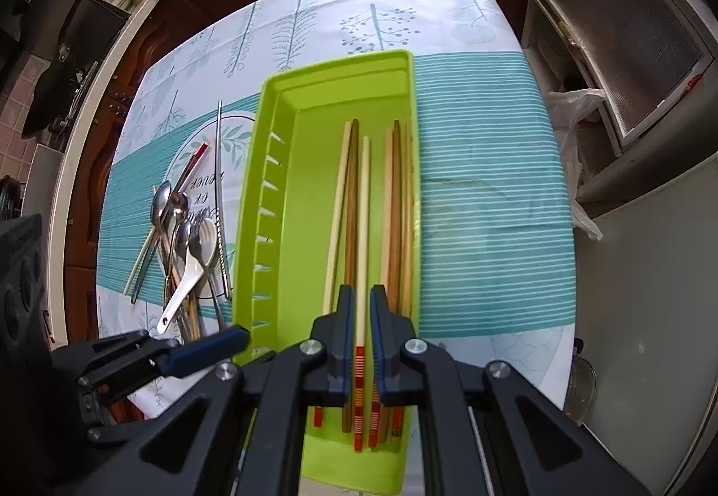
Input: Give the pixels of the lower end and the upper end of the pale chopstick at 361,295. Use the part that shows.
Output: 357,451 and 365,136
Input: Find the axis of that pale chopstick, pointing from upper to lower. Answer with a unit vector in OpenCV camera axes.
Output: x=-0.02, y=1.00, z=-0.09
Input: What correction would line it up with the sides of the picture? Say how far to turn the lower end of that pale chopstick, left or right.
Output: turn it 1 degree right
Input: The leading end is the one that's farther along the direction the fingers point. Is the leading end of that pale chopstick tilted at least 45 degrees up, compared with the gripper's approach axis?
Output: yep
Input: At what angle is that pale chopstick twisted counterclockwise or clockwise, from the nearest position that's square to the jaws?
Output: 1 degree clockwise
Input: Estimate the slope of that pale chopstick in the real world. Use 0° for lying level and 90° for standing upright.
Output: 1 degree
